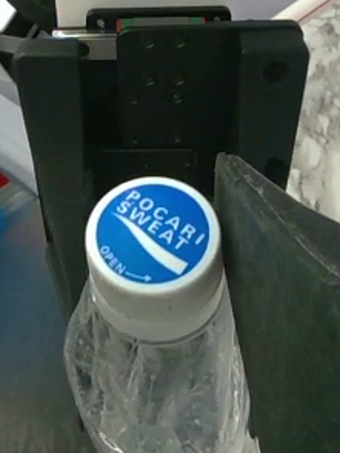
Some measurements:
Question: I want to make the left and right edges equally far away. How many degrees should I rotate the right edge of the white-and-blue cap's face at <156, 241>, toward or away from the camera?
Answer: Turn it away from the camera by 6°

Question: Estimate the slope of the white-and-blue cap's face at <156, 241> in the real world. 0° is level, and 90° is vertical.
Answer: 35°

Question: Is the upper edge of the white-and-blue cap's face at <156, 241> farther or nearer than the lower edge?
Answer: Farther

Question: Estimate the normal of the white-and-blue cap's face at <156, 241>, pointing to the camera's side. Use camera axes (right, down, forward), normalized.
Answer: [-0.07, -0.51, -0.86]

